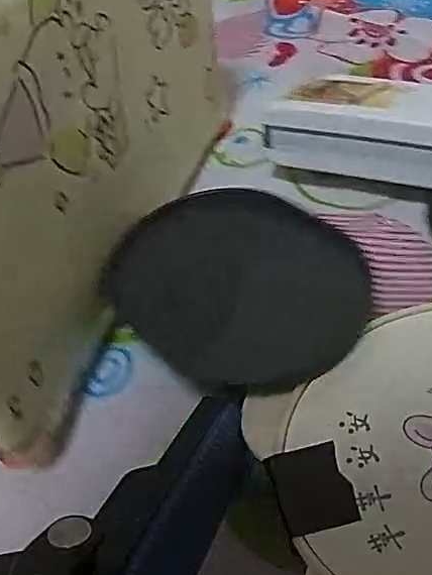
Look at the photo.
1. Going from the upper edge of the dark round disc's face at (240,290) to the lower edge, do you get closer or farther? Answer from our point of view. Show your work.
Normal (right, down, forward): [-0.26, -0.68, -0.68]
Result: closer
